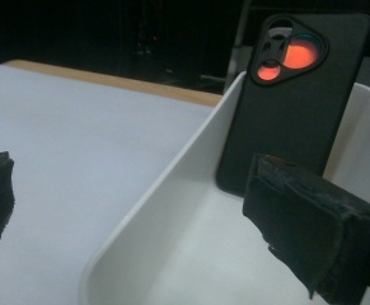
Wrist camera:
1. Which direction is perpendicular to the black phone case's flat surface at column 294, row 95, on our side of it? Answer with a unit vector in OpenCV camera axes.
(-0.12, -0.04, -0.99)
